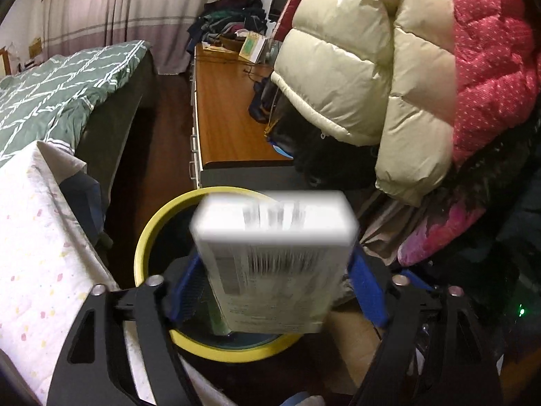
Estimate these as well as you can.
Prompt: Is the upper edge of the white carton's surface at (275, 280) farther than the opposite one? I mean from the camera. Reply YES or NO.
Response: NO

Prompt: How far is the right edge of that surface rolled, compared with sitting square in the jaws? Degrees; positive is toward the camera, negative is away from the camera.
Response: 0

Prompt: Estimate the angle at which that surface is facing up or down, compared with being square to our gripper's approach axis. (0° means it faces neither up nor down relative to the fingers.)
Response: 7 degrees down

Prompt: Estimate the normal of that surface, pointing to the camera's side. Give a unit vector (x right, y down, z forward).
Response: [-0.02, 0.47, -0.88]

